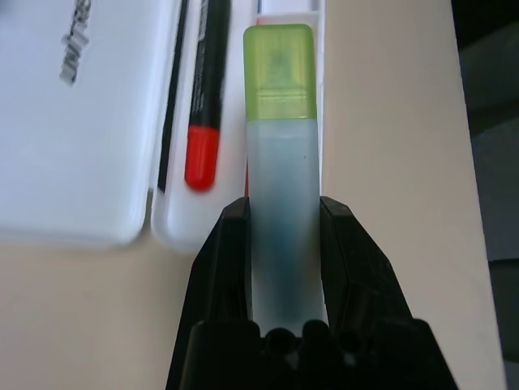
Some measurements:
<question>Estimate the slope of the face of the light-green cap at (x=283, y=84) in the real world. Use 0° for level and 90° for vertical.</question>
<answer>13°</answer>
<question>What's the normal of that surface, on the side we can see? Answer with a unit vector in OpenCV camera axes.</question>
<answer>[0.01, -0.06, -1.00]</answer>
